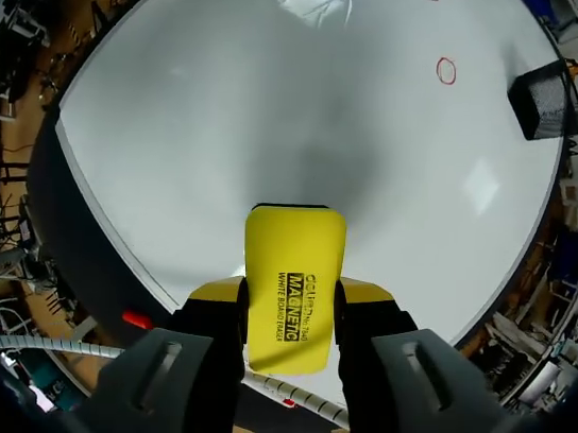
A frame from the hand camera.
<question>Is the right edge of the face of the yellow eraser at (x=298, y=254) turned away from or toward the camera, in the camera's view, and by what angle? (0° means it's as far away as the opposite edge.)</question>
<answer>7° away</answer>
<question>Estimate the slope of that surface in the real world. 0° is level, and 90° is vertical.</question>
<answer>12°</answer>
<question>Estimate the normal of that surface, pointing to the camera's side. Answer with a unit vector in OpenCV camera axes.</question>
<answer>x=0.08, y=0.00, z=-1.00</answer>
